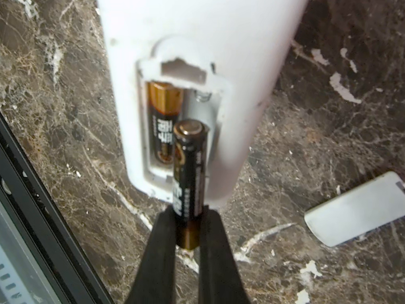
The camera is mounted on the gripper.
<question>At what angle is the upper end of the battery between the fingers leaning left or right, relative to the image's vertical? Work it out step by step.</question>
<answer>Ends: upper x=191, y=119; lower x=186, y=249
Result: 2 degrees right</answer>
